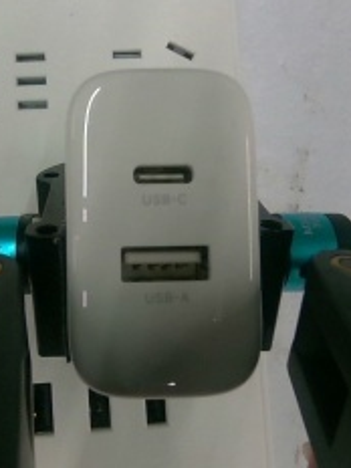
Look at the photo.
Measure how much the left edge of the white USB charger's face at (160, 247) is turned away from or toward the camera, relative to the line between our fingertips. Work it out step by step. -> Normal (right, down, forward): (0.16, 0.00, -0.99)
Line between the fingertips: (0.99, 0.00, 0.16)
Result: 0 degrees
